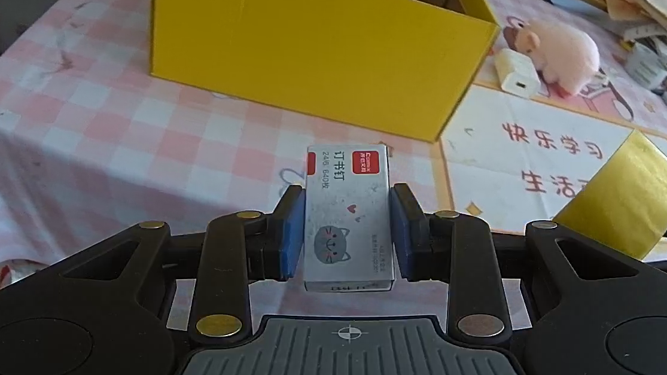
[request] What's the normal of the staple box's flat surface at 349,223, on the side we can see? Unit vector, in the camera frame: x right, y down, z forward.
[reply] (-0.07, -0.40, -0.91)
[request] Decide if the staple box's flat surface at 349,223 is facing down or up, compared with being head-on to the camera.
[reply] Up.
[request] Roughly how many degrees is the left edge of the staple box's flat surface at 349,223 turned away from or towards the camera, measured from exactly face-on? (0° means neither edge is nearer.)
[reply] 3° away.
